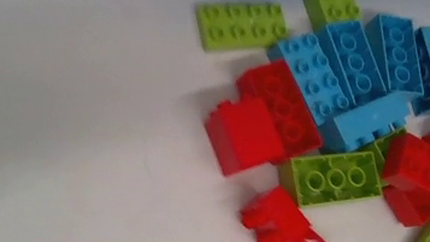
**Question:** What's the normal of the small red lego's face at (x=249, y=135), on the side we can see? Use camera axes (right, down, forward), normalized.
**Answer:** x=0.27, y=-0.29, z=-0.92

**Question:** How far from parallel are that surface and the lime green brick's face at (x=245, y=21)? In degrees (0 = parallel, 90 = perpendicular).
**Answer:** 4°

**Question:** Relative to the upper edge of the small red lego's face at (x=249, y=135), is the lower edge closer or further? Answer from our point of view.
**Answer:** Closer

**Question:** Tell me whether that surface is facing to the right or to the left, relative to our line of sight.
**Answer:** To the right

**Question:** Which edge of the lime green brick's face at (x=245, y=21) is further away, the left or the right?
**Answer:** The right edge

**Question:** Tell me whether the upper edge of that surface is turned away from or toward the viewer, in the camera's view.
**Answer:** Away from the viewer

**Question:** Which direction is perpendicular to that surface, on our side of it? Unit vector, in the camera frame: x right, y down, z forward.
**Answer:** x=0.33, y=-0.25, z=-0.91

